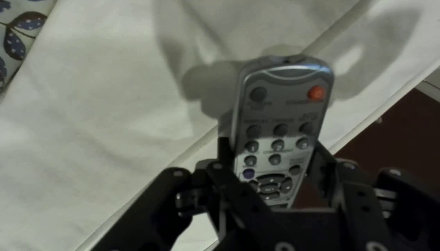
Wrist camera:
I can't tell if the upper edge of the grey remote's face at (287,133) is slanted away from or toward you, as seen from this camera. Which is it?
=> toward
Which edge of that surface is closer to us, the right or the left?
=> left
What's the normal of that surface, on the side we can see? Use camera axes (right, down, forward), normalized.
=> [0.13, 0.47, -0.87]
